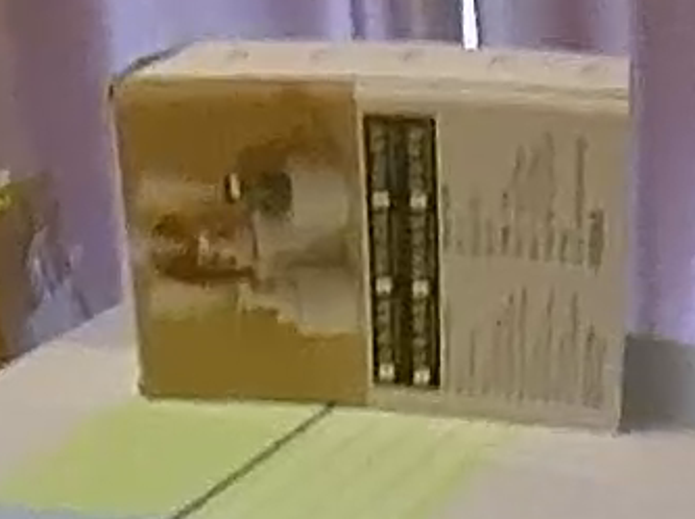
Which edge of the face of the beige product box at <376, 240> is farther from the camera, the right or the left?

the left edge

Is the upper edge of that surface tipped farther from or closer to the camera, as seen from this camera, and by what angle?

closer to the camera by 13°

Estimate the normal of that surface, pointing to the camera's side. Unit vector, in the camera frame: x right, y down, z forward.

x=-0.16, y=0.23, z=-0.96

